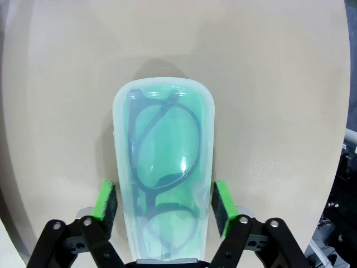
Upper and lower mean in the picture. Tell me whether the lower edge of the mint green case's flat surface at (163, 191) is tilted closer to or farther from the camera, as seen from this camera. farther from the camera
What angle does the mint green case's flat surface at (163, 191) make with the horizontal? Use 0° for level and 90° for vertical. 2 degrees
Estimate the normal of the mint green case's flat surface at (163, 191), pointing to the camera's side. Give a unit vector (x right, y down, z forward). (0.08, 0.23, -0.97)
